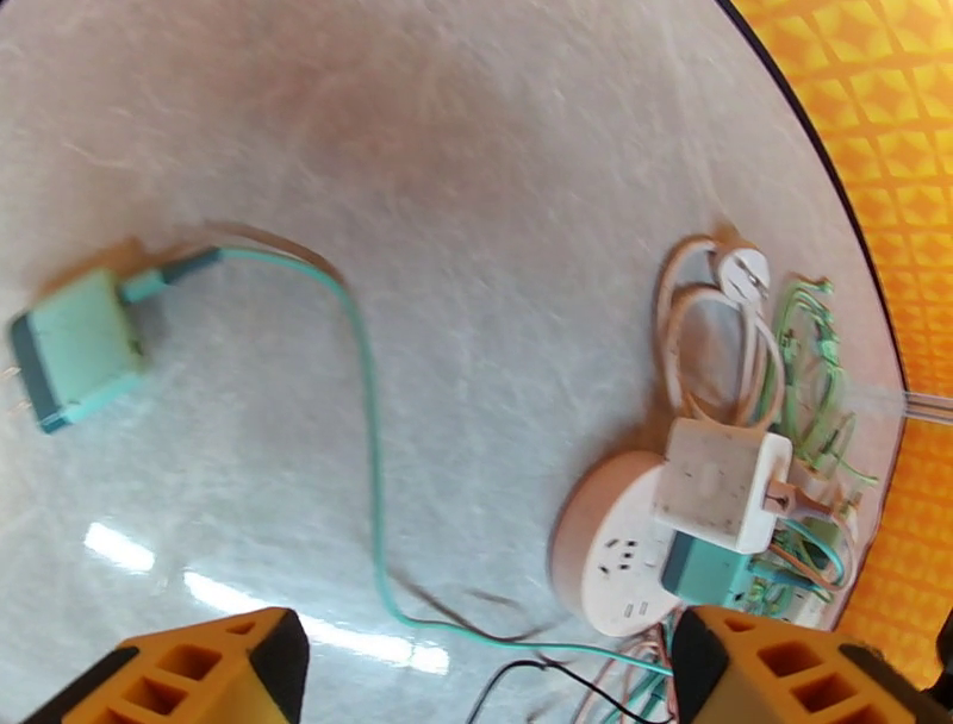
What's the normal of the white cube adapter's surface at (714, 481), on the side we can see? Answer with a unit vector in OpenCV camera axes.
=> x=-0.87, y=-0.25, z=-0.42
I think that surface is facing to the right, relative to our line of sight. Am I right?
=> no
